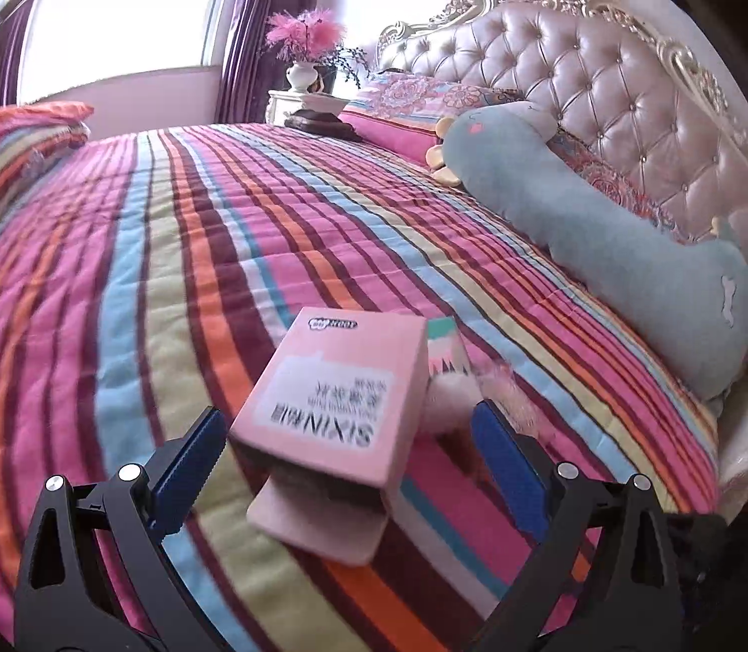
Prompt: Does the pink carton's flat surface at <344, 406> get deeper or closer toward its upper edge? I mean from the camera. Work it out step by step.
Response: Normal (right, down, forward): (-0.11, -0.63, -0.77)
Result: Deeper

